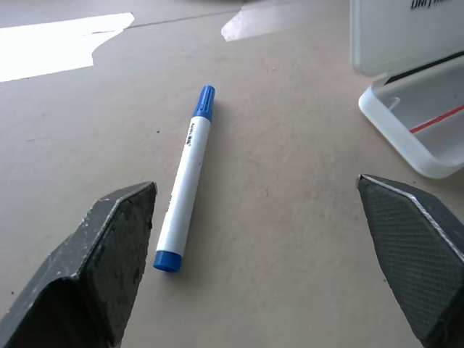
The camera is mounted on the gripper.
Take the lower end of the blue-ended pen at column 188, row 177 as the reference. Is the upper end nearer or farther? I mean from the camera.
Farther

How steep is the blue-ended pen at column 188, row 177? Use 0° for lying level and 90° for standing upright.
1 degree

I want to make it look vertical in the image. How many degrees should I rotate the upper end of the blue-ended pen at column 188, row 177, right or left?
Turn it 14 degrees left

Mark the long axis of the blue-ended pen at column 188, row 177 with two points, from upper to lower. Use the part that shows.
column 211, row 86 and column 165, row 271

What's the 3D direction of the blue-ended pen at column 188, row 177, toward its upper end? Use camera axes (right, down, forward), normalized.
(0.12, -0.83, 0.55)

